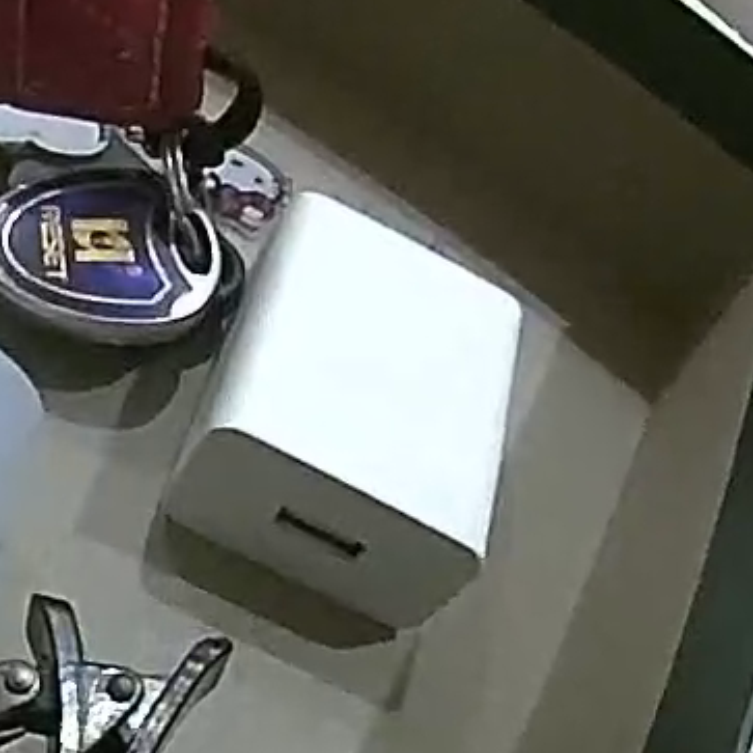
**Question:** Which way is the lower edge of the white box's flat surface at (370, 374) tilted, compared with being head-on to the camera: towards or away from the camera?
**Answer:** Towards.

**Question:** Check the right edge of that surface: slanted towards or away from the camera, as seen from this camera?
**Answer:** Away.

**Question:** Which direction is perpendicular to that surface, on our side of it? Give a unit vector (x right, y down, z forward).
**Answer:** [0.43, -0.57, -0.70]

